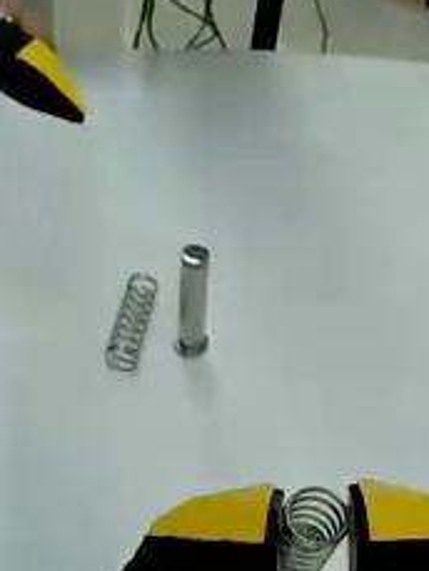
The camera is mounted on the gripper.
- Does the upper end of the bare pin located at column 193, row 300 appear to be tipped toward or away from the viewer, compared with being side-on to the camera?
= toward
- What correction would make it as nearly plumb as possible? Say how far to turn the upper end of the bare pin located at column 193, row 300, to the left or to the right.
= 0 degrees
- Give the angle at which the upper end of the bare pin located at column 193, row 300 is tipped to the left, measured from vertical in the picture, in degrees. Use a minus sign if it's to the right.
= -2
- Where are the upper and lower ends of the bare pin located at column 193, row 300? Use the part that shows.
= column 195, row 245 and column 191, row 355
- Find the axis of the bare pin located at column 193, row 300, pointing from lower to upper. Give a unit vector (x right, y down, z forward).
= (0.06, -0.71, -0.70)
